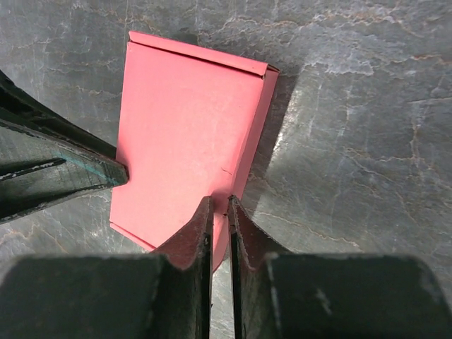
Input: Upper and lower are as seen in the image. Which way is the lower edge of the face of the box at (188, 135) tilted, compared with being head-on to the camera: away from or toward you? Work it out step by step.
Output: Normal (right, down, forward): [-0.43, 0.24, -0.87]
Result: away
